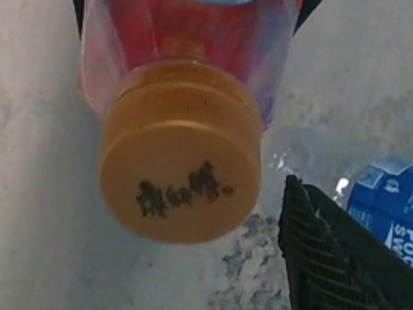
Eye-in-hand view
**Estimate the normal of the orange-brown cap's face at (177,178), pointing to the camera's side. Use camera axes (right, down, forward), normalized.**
x=0.05, y=0.58, z=-0.81

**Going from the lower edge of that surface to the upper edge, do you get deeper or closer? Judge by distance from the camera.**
Closer

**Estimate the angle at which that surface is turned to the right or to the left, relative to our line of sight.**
1° to the right

